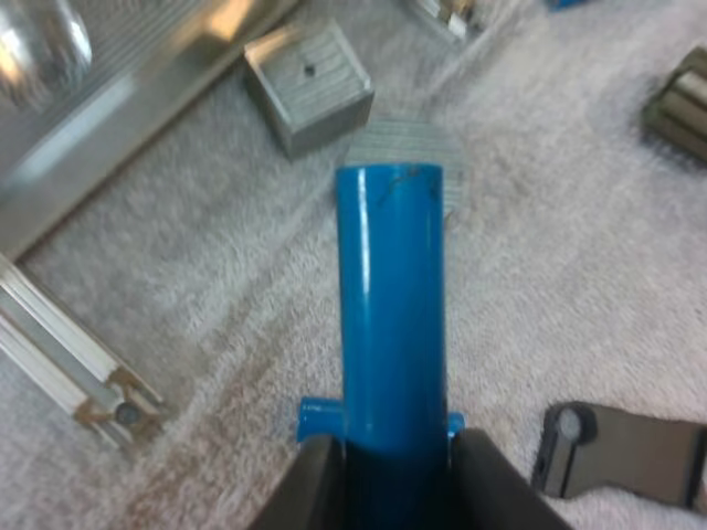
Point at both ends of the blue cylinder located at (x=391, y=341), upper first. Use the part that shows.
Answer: (x=384, y=165) and (x=399, y=529)
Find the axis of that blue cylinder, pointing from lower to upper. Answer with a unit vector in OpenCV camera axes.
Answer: [-0.04, -1.00, -0.05]
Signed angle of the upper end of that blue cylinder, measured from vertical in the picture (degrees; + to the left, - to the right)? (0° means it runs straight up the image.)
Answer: 2
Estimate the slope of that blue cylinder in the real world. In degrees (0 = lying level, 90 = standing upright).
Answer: 16°
